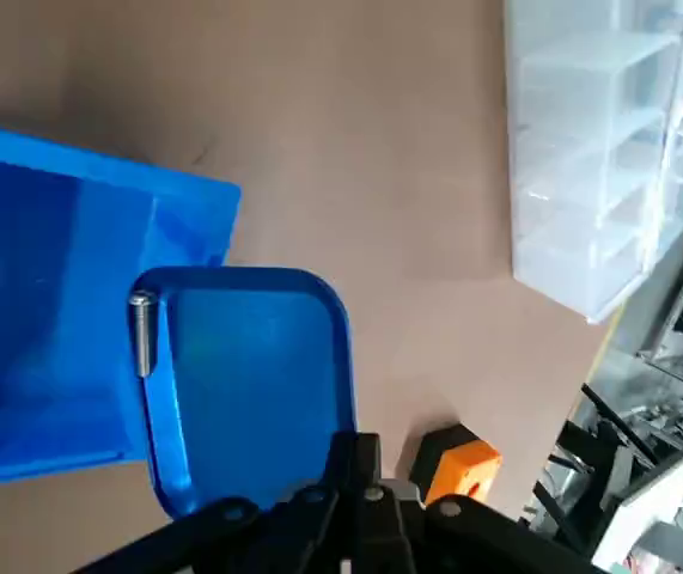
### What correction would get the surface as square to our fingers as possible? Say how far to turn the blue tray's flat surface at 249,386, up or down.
Turn it up by 4°

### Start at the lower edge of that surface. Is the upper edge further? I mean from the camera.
No

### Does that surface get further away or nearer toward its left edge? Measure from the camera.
Further away

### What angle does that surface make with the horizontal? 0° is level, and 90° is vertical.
47°

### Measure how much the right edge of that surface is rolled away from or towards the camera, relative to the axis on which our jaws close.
Towards by 5°

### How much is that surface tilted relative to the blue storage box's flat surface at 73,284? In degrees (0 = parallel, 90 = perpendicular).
47°

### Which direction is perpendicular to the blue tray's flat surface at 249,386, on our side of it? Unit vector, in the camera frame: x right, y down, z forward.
x=-0.19, y=0.17, z=-0.97

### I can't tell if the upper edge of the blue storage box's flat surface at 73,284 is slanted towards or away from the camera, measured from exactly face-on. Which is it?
Towards

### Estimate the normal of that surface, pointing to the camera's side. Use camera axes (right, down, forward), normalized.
x=0.55, y=0.38, z=-0.74

